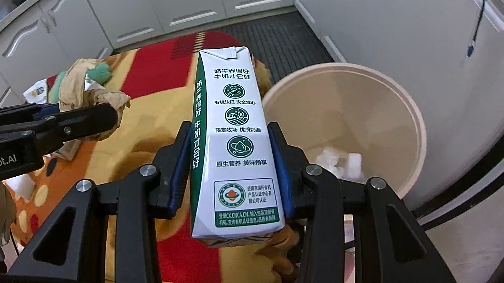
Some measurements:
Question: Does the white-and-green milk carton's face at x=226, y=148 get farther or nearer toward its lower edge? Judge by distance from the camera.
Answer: Nearer

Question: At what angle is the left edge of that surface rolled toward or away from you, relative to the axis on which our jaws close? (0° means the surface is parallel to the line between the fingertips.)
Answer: 3 degrees toward me

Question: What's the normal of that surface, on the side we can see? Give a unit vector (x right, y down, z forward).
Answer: [0.14, -0.53, -0.84]

